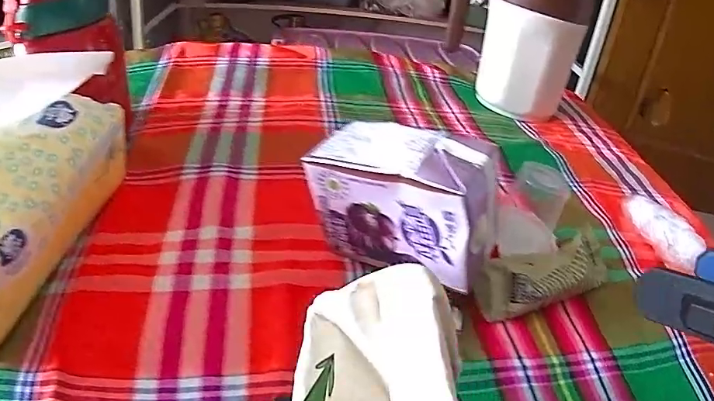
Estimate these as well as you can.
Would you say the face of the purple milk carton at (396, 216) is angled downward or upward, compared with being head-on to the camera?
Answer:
down
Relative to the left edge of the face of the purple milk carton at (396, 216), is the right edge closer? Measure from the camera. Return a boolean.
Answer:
true
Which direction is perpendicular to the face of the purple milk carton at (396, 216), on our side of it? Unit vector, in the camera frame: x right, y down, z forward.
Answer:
x=-0.54, y=0.55, z=-0.63
